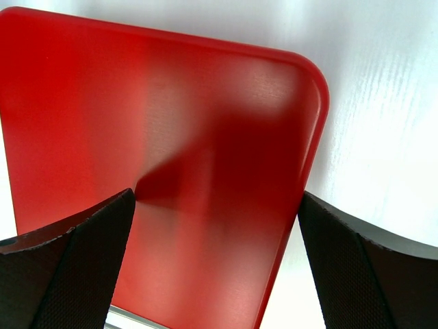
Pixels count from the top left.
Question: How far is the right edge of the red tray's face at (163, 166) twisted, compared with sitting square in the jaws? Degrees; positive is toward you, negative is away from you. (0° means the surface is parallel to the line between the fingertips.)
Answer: 15

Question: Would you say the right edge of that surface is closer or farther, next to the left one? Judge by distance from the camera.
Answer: Closer.

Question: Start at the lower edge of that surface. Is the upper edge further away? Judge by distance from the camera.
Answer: Nope.

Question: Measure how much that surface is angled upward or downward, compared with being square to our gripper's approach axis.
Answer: 31 degrees up.

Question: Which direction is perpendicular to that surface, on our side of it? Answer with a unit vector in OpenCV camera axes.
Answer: [-0.27, 0.31, -0.91]

